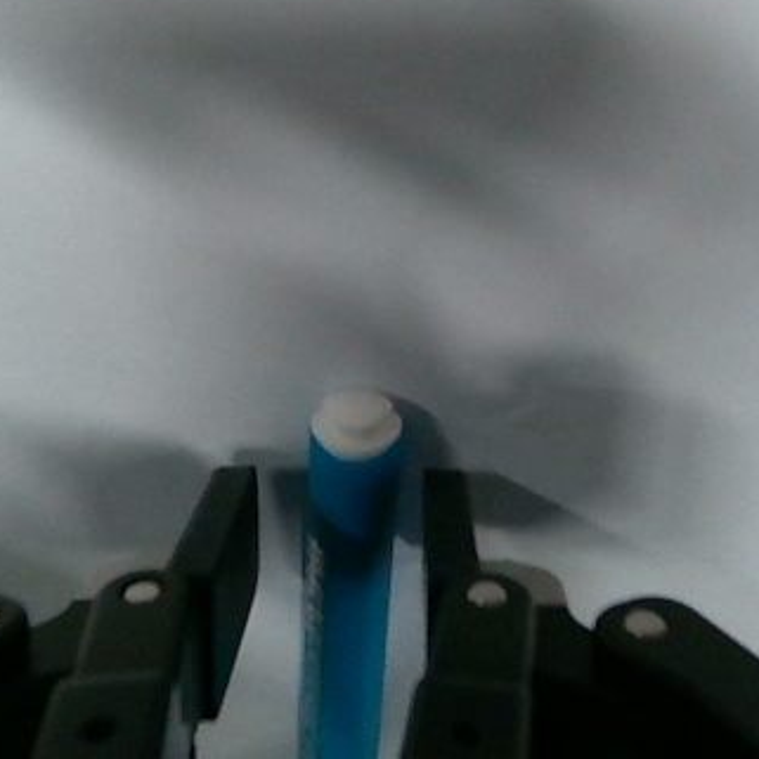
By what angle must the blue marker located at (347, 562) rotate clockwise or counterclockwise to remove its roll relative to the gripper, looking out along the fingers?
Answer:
turn it counterclockwise by 4 deg
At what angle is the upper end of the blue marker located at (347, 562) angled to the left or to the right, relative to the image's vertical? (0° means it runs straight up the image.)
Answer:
to the right by 3 deg
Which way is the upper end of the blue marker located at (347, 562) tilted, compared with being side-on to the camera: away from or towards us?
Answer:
towards us
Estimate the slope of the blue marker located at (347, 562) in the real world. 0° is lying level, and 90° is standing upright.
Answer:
2 deg
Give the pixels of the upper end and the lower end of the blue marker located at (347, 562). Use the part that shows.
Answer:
(357, 391) and (336, 758)
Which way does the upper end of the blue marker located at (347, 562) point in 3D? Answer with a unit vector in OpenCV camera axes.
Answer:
(0.06, -0.89, -0.45)
